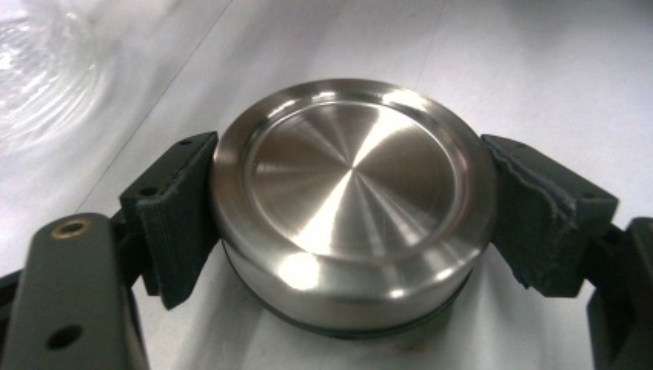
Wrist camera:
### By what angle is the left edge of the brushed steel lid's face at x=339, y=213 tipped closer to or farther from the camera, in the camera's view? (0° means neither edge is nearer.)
2° closer

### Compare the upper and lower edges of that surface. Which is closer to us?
lower

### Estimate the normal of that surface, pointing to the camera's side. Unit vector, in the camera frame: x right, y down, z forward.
[-0.01, -0.55, -0.84]

